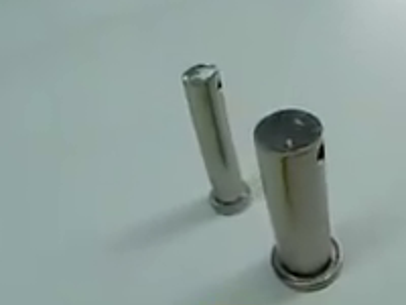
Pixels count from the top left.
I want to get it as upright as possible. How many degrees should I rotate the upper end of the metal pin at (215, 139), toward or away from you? Turn it toward me by 1 degree.
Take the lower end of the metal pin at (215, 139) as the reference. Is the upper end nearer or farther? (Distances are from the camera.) Nearer.
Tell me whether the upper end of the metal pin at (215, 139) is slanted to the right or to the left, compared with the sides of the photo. To the left.
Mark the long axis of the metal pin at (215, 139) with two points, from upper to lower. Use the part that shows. (197, 65) and (236, 213)
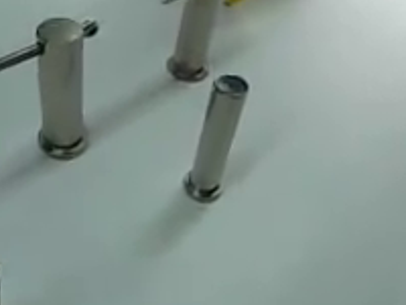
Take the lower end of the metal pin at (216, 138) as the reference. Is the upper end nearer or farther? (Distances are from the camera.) Nearer.
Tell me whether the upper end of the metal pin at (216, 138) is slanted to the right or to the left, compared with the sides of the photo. To the right.
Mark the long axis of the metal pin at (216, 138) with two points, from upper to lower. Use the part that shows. (233, 74) and (199, 201)
